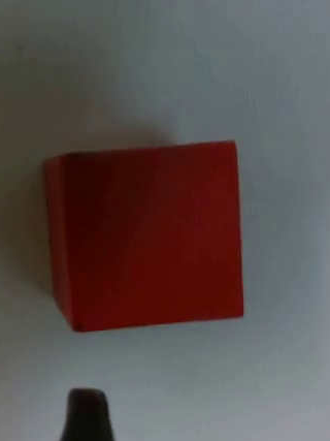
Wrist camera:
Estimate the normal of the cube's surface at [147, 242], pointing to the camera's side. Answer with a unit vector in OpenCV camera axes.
(0.27, 0.01, -0.96)
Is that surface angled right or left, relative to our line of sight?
right
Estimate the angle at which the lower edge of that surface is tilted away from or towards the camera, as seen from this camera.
2° away
